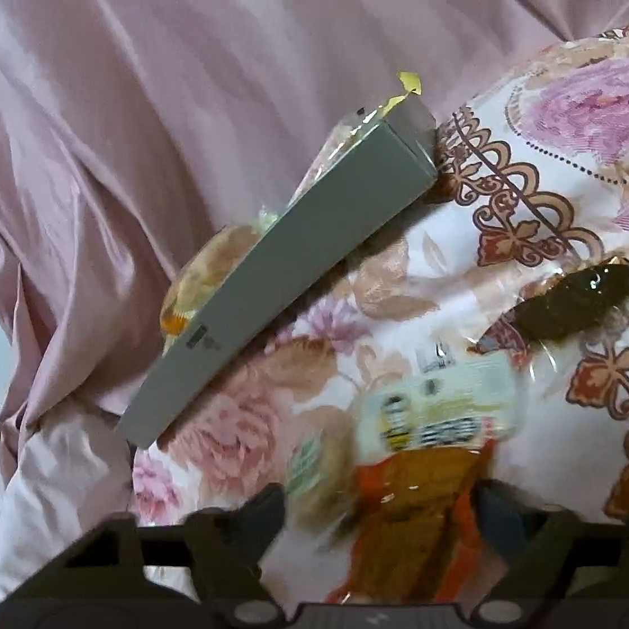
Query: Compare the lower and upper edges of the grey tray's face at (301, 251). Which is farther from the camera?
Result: The lower edge.
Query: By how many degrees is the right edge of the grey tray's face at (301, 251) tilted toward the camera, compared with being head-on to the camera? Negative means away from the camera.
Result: 8
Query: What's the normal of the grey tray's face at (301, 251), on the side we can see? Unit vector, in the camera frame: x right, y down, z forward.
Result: [-0.08, 0.64, -0.76]
